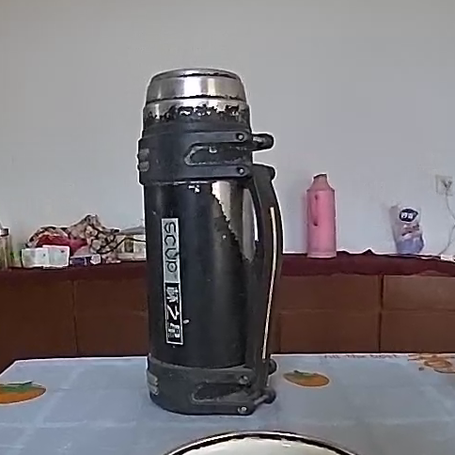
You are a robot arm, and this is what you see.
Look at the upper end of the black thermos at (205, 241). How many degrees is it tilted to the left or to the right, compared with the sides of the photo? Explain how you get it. Ends: upper (189, 68); lower (220, 416)
Result: 5 deg left
